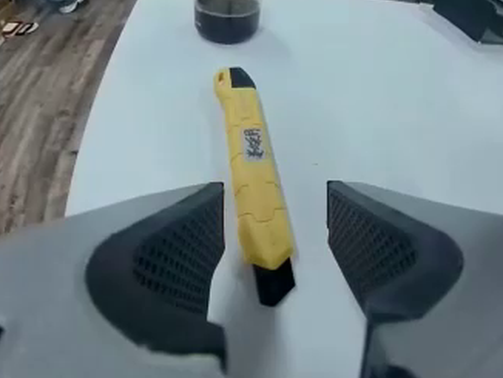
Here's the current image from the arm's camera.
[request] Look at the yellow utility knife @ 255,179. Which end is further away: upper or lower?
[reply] the upper end
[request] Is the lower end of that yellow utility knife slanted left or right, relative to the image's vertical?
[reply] right
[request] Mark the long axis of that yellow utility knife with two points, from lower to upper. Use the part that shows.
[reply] 281,304 and 235,66
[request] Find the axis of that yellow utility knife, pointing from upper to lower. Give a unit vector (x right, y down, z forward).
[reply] [0.17, 0.94, -0.30]
